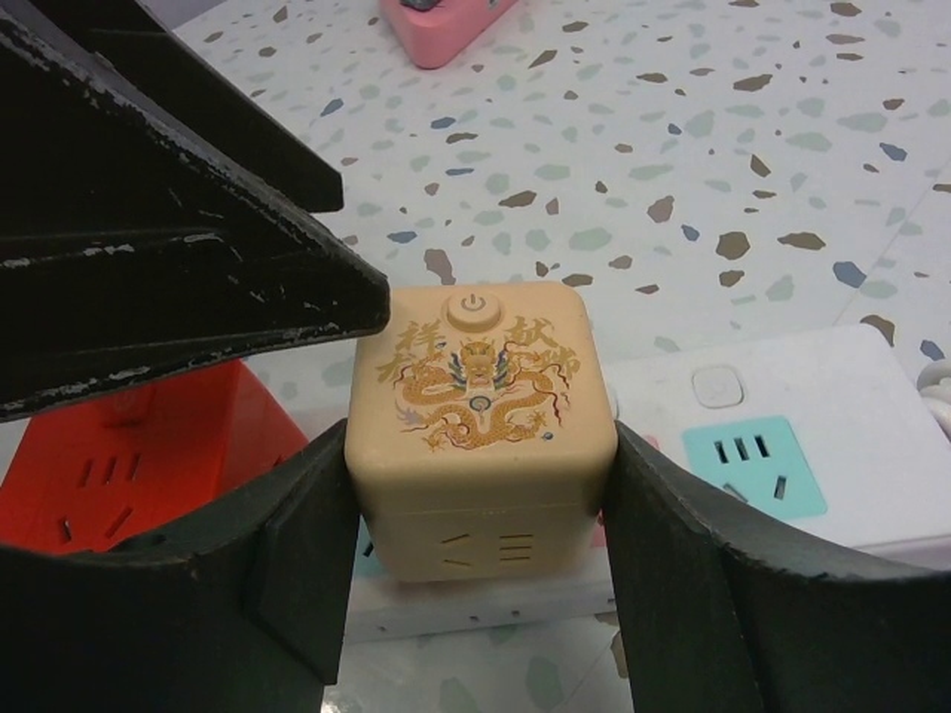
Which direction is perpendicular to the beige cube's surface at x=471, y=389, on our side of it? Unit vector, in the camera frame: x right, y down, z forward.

(-0.03, -0.67, -0.75)

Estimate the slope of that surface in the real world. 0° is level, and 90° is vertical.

10 degrees

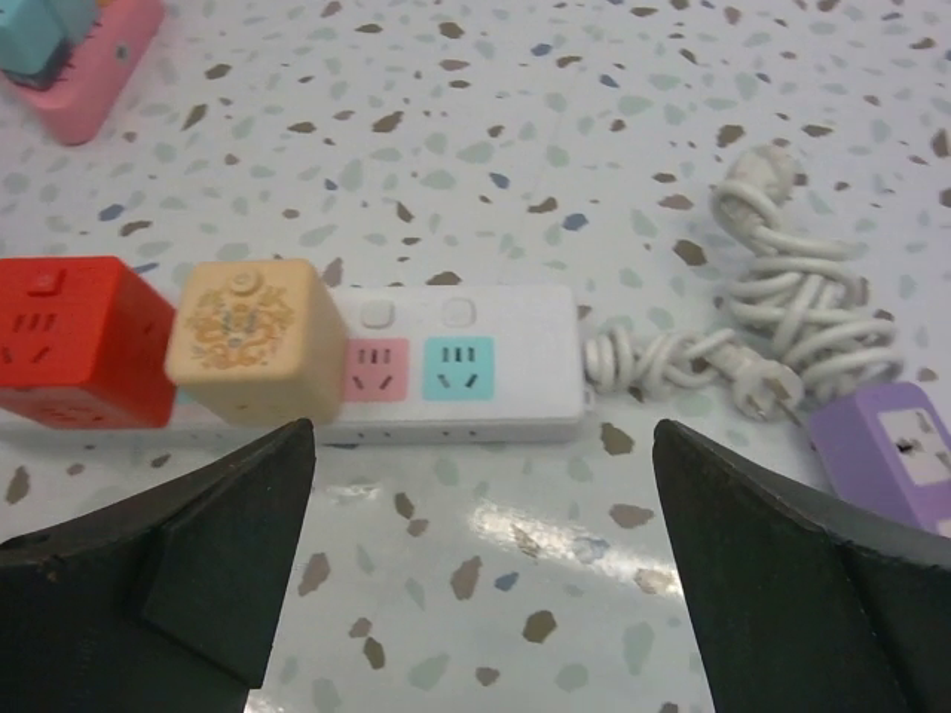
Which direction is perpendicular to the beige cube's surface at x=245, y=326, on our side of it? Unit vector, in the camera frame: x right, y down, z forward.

(-0.03, -0.40, -0.92)

